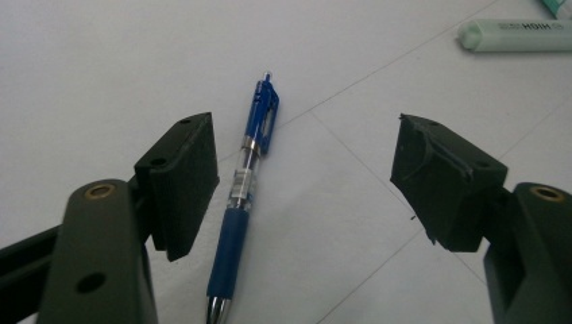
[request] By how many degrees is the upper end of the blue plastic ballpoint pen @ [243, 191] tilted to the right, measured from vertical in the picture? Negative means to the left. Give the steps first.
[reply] Ends: upper [273, 73]; lower [210, 323]
Result: 14
